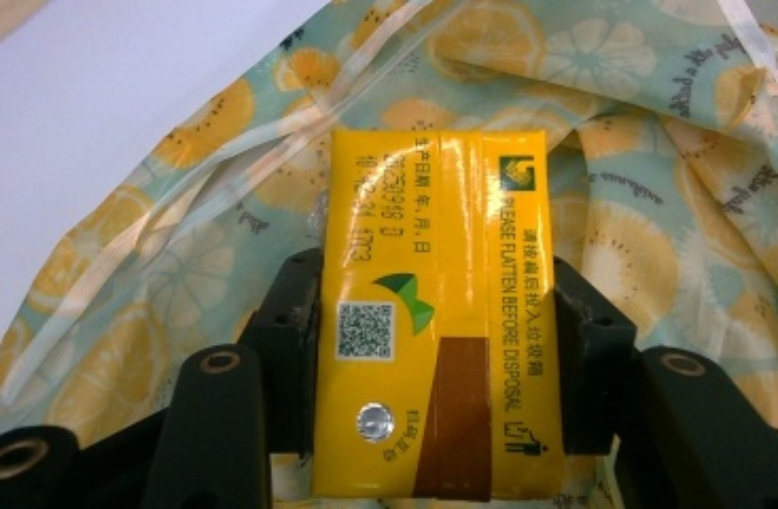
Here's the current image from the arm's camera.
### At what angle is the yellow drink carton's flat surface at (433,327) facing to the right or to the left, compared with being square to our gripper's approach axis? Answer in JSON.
{"direction": "left", "degrees": 1}

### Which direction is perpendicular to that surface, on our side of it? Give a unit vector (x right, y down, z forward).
x=0.00, y=-0.27, z=-0.96

